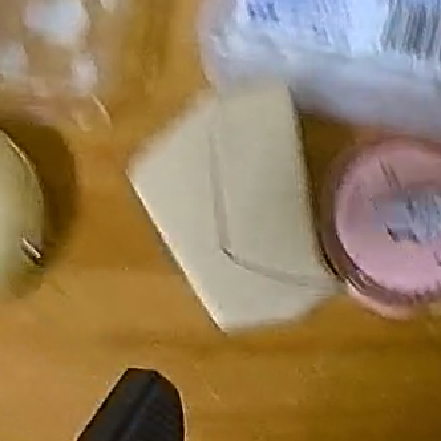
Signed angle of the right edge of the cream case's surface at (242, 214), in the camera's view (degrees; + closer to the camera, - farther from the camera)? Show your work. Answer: Normal (right, down, forward): x=-0.15, y=-0.17, z=-0.97
Result: 7
